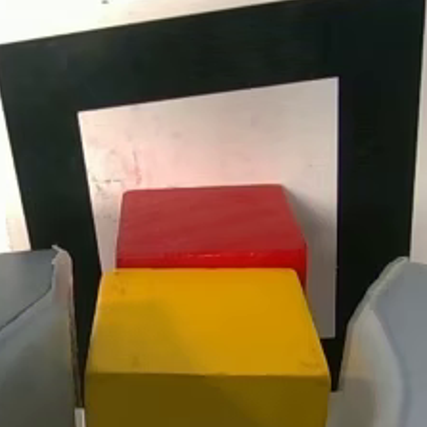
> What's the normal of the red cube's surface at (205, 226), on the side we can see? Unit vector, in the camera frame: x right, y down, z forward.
(0.00, -0.93, -0.36)
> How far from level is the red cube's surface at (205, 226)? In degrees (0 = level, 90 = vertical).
89°
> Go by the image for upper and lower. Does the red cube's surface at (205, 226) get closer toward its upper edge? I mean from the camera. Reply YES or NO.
NO
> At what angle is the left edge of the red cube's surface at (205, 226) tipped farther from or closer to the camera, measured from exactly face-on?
0°
